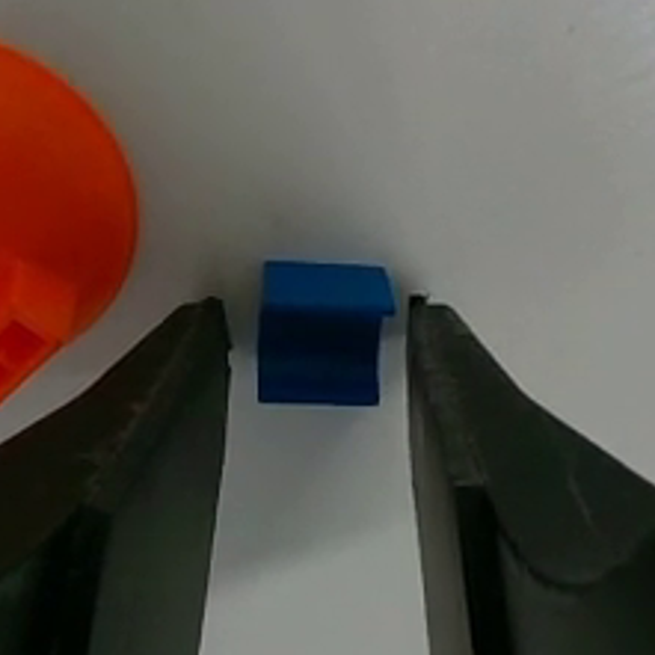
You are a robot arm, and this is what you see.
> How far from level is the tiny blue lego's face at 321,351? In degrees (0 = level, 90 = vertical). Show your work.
Normal (right, down, forward): (0.03, 0.56, -0.83)
Up: (0.10, 0.59, -0.81)
Result: 4°
